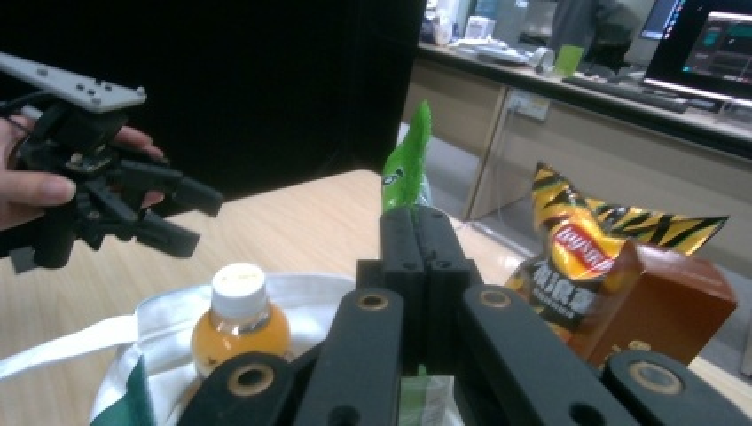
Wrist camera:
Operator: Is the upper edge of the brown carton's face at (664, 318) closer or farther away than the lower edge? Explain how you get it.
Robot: Normal (right, down, forward): (-0.41, 0.39, -0.83)
Result: closer
